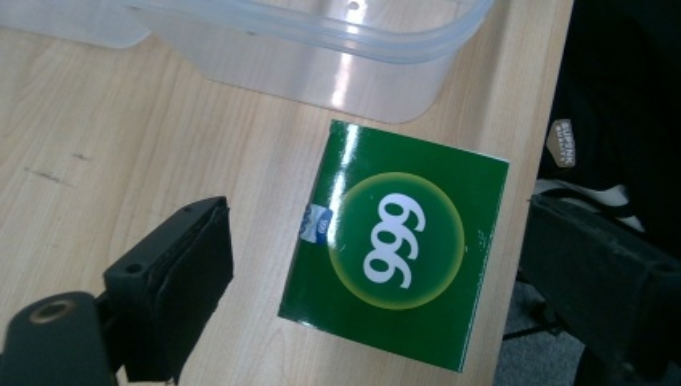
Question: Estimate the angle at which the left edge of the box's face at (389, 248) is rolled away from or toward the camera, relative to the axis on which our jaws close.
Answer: 6 deg away from the camera

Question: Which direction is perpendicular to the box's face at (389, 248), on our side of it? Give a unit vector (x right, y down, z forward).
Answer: [-0.10, -0.12, -0.99]

